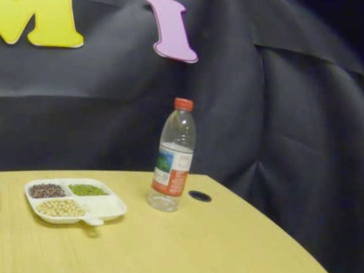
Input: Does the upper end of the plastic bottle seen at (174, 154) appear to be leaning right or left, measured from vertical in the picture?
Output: Right
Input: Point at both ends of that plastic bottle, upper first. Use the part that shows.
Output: (183, 98) and (160, 210)
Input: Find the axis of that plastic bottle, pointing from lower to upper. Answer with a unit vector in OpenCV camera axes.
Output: [0.22, -0.97, -0.06]
